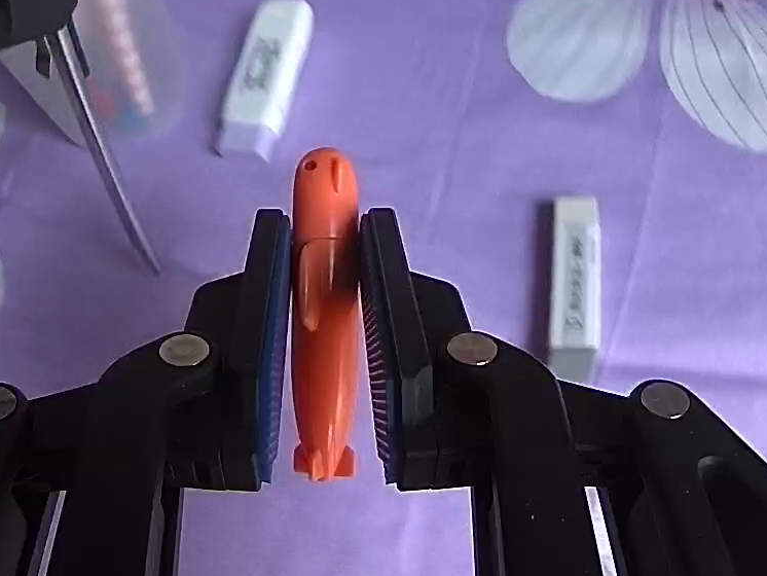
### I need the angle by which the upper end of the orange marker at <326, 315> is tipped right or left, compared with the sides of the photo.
0 degrees

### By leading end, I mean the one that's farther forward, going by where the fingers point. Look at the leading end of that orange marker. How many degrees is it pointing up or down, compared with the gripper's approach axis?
Up by 59 degrees

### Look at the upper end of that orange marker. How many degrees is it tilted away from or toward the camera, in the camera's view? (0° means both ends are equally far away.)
Toward by 7 degrees

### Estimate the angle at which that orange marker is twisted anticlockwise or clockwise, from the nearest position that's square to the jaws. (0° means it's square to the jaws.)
0 degrees

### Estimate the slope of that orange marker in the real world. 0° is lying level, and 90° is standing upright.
23 degrees

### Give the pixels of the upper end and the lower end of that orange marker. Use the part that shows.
<326, 148> and <325, 480>

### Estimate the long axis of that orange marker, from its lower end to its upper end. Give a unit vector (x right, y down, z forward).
x=-0.01, y=-1.00, z=-0.07

